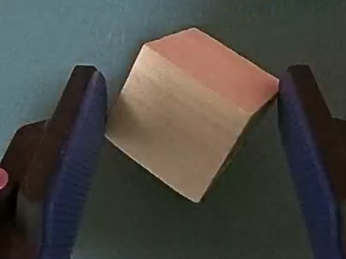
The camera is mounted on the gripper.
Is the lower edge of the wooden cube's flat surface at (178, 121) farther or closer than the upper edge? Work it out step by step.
Normal (right, down, forward): [-0.44, 0.31, -0.85]
Result: farther
